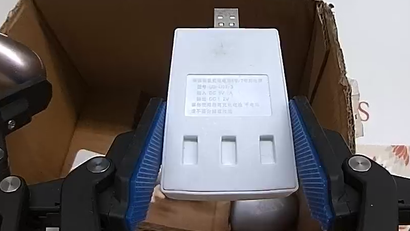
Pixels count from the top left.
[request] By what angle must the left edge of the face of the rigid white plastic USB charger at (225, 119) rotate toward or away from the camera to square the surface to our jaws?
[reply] 0 degrees.
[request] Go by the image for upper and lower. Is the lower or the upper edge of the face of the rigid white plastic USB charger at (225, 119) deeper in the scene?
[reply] Upper.
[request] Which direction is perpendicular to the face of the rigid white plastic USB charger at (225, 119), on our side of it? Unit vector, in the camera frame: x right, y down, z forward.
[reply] x=-0.06, y=-0.32, z=-0.94
